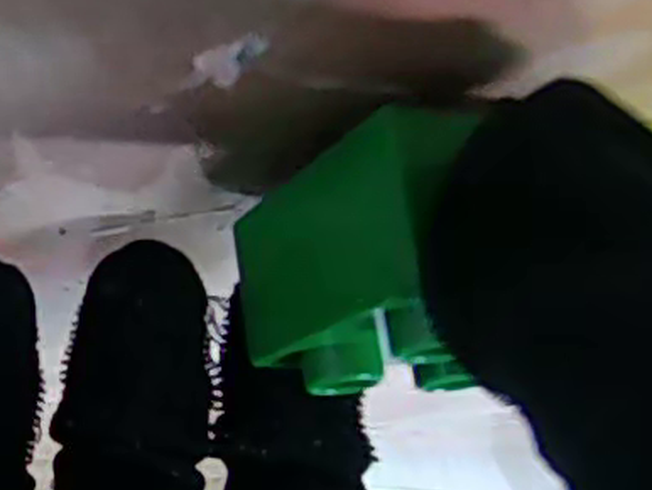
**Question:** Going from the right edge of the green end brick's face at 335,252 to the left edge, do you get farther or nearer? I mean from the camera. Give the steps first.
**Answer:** Normal (right, down, forward): [-0.73, 0.03, -0.69]
Result: farther

